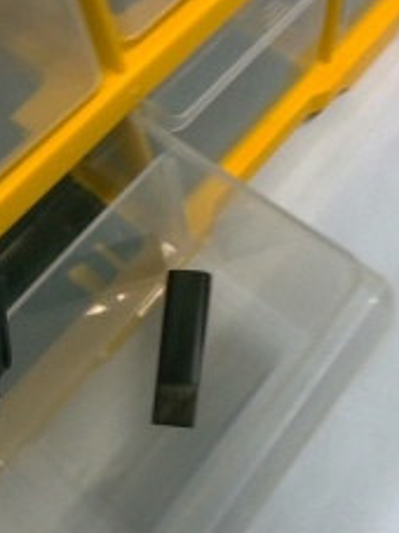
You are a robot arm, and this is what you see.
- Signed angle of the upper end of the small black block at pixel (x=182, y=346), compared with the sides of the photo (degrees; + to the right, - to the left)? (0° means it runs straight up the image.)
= 6
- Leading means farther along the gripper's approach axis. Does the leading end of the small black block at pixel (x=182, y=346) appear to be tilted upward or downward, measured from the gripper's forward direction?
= upward
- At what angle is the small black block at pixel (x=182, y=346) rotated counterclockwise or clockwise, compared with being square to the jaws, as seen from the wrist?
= 6 degrees clockwise
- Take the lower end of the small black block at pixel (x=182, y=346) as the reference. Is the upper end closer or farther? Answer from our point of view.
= farther
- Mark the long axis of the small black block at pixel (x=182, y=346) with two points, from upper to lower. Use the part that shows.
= (x=189, y=269) and (x=174, y=426)
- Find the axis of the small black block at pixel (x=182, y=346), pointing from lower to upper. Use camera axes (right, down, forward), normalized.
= (0.09, -0.95, 0.30)
